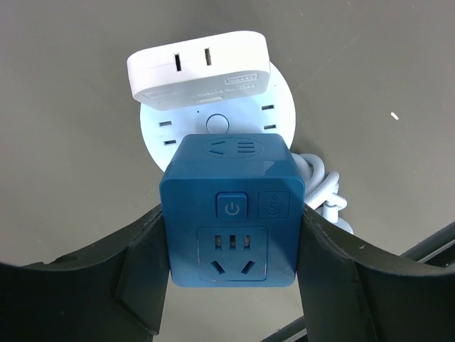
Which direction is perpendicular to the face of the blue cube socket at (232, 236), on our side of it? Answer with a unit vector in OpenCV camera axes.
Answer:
(-0.03, 0.36, -0.93)
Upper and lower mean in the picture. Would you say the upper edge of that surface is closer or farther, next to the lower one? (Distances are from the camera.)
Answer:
closer
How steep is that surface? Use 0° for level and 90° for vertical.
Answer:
2 degrees
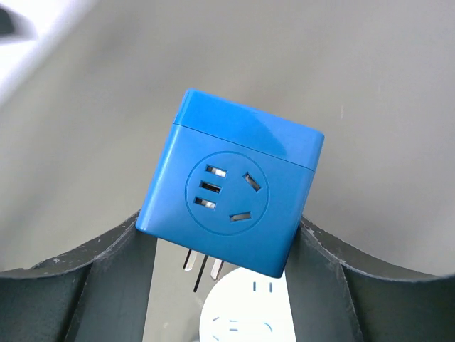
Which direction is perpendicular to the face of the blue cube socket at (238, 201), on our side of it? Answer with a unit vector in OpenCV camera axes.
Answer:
(0.03, -0.11, -0.99)
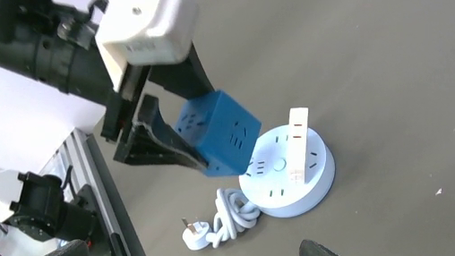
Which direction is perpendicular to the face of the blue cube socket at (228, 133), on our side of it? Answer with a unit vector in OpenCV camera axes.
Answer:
(0.65, -0.15, -0.75)
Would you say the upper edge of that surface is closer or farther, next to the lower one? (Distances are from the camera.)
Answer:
farther
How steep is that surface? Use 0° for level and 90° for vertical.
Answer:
79 degrees
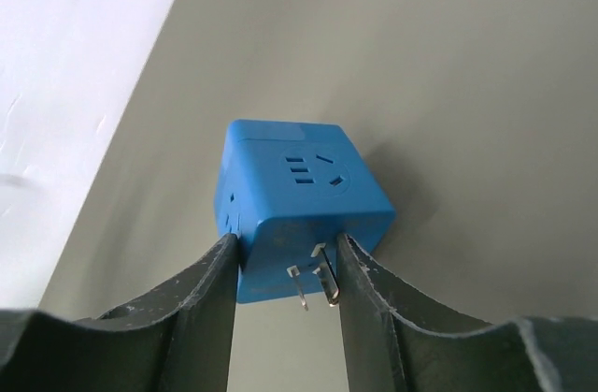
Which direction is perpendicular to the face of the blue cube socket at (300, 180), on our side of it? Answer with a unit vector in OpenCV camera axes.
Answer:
(0.24, -0.71, -0.66)
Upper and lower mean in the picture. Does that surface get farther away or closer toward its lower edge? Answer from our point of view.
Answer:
closer
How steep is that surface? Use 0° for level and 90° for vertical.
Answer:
64 degrees
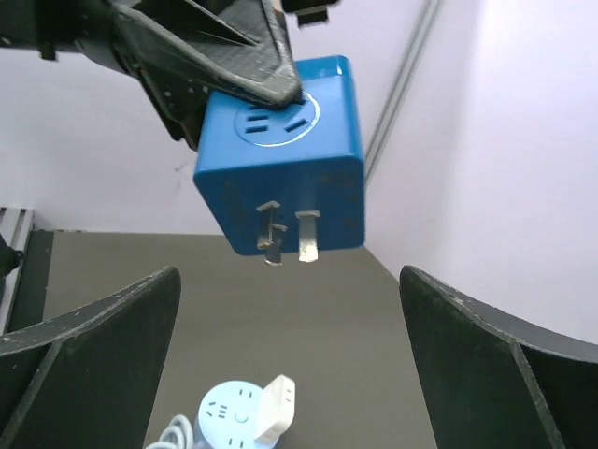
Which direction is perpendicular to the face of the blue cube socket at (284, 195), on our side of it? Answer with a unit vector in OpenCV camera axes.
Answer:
(-0.03, 0.77, -0.64)
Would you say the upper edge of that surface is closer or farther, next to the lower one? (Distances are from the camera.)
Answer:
closer
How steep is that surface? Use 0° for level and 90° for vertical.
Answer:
67 degrees
